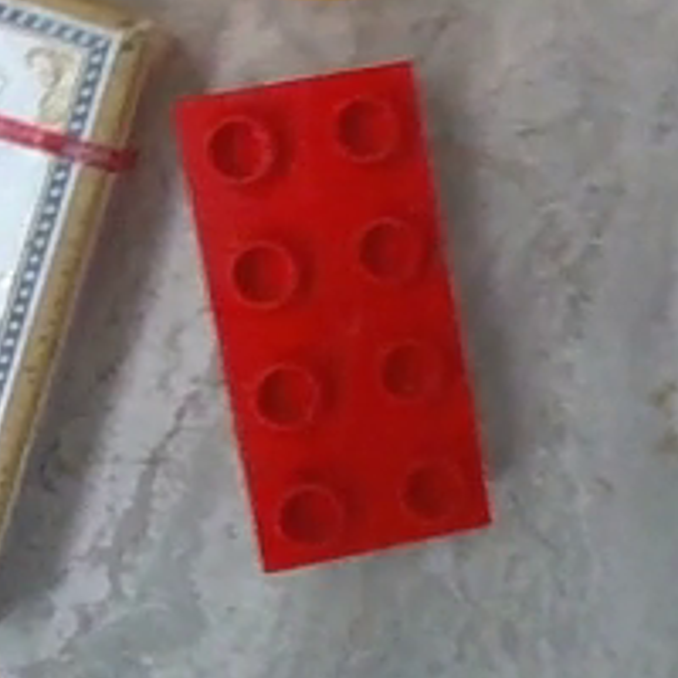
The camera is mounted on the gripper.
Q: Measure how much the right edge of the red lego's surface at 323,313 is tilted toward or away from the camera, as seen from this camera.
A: away from the camera by 1 deg
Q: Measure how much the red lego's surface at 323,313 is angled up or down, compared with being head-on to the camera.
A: down by 8 deg
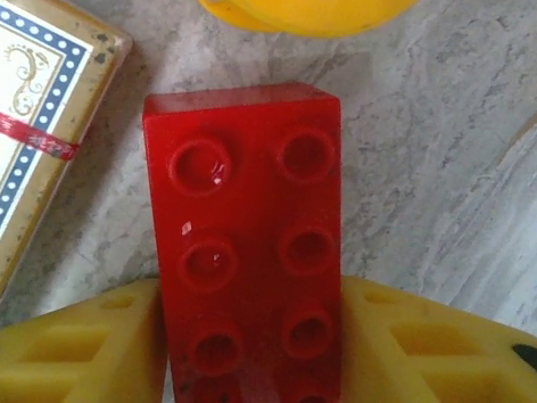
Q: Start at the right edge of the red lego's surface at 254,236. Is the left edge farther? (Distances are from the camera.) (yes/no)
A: no
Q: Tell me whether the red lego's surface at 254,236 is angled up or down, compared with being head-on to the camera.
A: down
